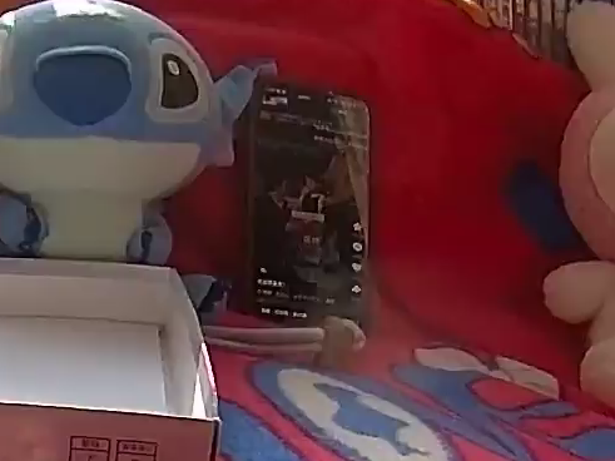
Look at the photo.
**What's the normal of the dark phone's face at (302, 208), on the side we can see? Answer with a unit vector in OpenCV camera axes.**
(0.28, -0.21, -0.94)

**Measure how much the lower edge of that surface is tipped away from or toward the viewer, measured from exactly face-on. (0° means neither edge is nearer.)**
14° toward the viewer

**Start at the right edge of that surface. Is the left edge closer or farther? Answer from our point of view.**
closer

